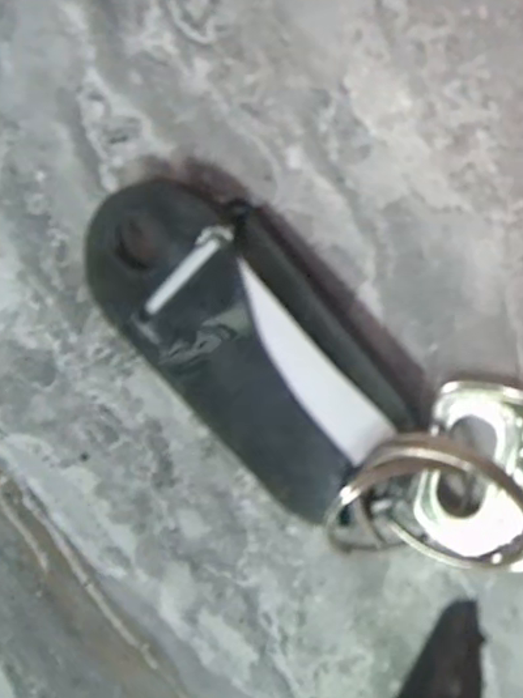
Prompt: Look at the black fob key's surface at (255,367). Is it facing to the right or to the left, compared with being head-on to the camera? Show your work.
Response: Normal (right, down, forward): x=-0.47, y=0.50, z=-0.73
Result: to the left

